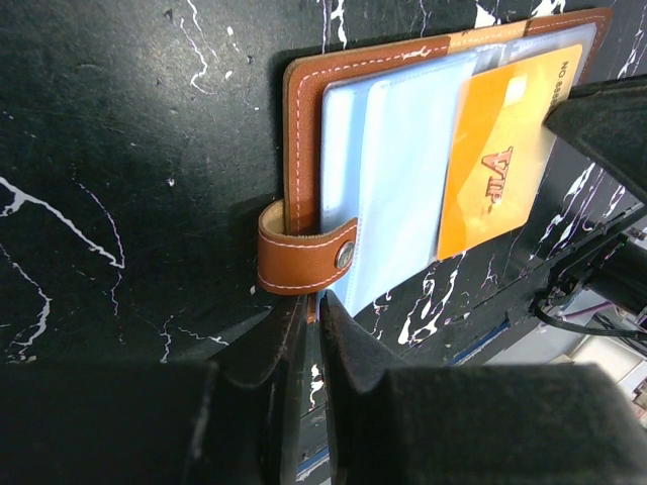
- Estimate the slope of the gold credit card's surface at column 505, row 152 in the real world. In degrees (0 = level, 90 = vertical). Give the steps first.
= Normal (right, down, forward): [0.54, 0.54, -0.65]
Up: [0.57, 0.54, -0.62]
Result: 3°.
